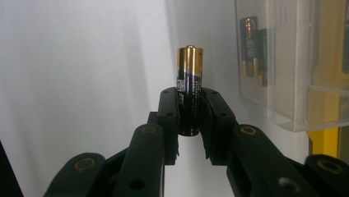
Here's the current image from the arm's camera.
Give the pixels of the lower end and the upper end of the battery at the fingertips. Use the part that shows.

(188, 135) and (190, 45)

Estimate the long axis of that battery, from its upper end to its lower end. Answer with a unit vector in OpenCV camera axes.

[0.00, 0.96, 0.28]

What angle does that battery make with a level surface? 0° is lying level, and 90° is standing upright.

3 degrees

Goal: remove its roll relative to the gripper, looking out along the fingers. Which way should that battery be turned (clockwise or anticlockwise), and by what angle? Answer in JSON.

{"turn": "none", "degrees": 0}

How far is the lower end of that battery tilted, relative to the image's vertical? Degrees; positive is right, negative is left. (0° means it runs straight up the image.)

-1

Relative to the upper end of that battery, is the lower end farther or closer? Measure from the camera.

Farther

